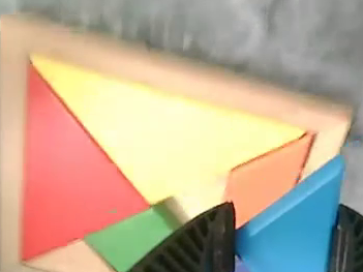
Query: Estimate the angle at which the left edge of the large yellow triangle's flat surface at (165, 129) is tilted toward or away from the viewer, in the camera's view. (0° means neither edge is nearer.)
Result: 18 degrees away
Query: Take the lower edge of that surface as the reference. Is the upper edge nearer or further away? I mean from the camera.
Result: nearer
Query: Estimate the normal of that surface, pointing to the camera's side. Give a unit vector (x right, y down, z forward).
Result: (-0.25, 0.46, -0.85)
